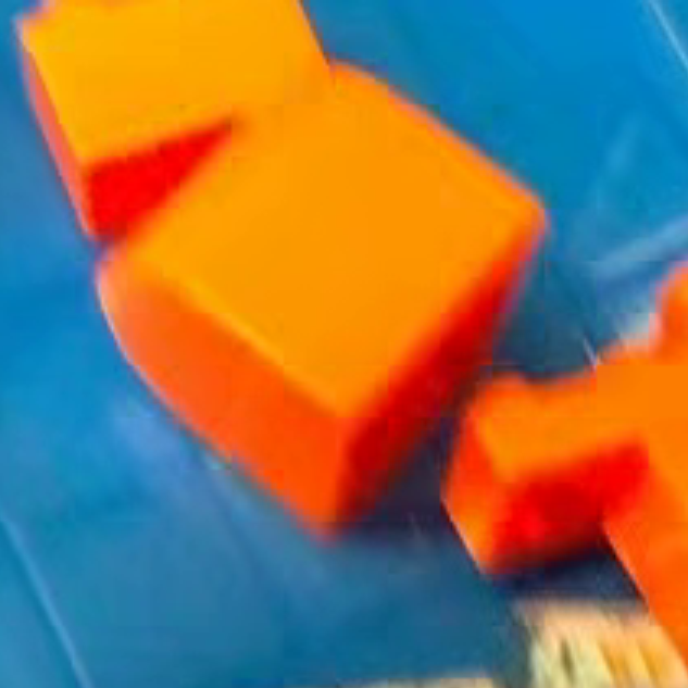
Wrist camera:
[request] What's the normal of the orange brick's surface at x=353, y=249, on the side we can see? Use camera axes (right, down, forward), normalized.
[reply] x=0.10, y=-0.53, z=-0.84
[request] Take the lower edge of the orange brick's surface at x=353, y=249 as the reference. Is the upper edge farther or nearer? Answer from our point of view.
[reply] Farther
